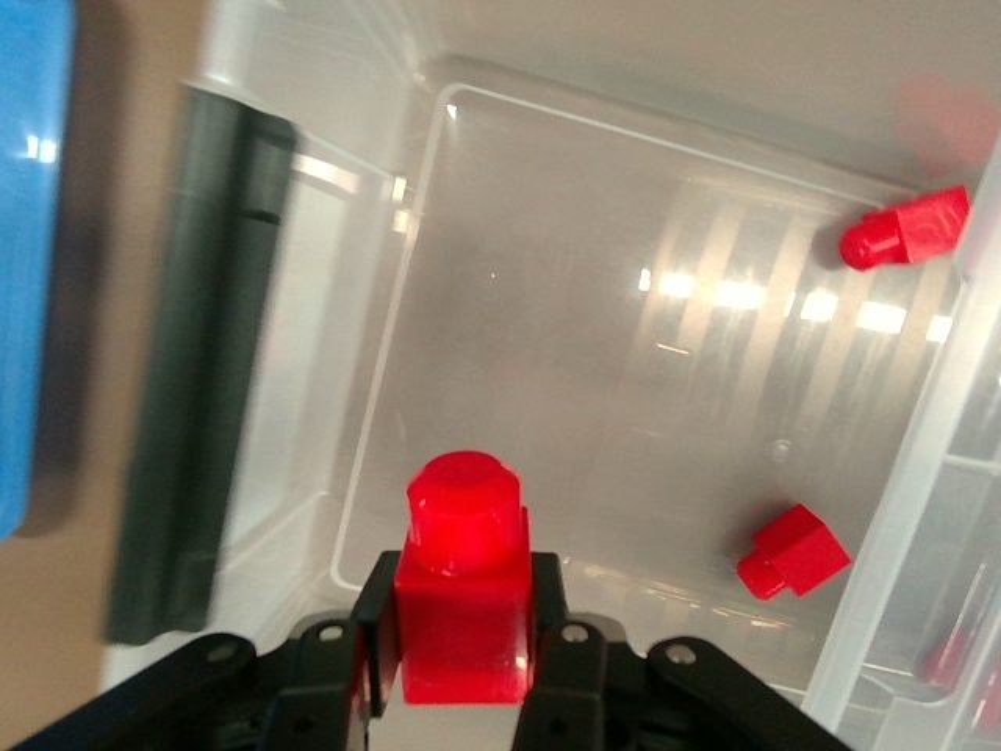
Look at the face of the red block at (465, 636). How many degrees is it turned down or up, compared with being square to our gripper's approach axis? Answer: Down by 7°.
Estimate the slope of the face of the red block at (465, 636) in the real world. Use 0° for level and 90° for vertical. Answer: 3°.
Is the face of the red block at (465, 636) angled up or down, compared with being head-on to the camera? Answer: Down.
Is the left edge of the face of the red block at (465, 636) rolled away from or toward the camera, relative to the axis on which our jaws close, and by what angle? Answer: Away from the camera by 2°.
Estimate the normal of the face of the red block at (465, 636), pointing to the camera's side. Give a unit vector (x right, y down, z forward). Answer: [-0.05, 0.20, -0.98]
